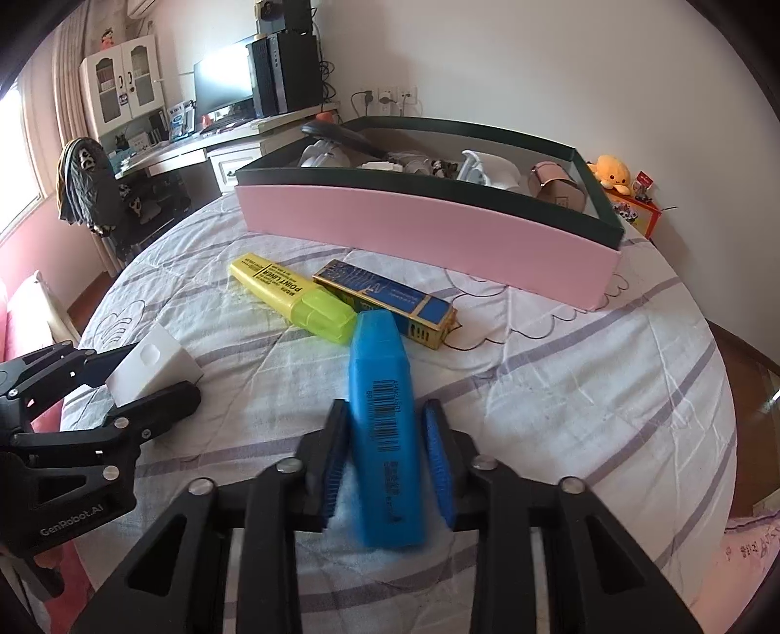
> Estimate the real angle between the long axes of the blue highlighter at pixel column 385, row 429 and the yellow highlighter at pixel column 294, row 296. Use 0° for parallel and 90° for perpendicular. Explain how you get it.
Ends: upper column 377, row 309; lower column 394, row 547
Axis, lower to upper (right, down, forward): x=-0.08, y=-0.82, z=0.57
Other ends: right column 353, row 335; left column 235, row 257
Other axis, left to right: x=0.78, y=0.44, z=-0.44
Result: 48°
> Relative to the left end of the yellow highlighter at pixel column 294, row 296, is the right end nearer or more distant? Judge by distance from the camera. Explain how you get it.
Ends: right column 353, row 335; left column 235, row 257
Axis, left to right (right, down, forward): x=0.78, y=0.44, z=-0.44
Result: nearer
